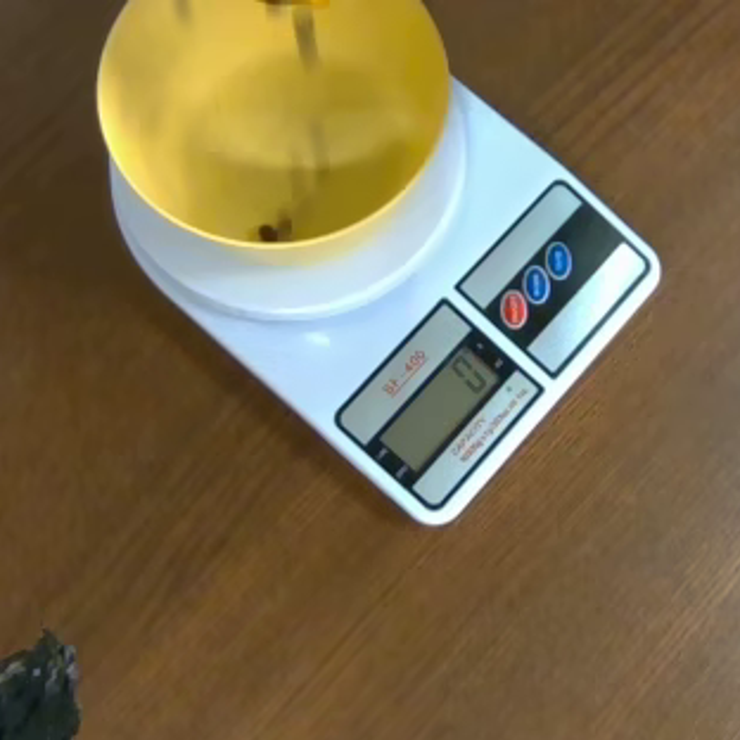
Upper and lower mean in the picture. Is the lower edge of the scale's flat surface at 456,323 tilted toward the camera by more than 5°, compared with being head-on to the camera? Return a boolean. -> true
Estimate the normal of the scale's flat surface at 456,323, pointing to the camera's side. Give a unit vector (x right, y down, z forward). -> [0.04, -0.20, -0.98]
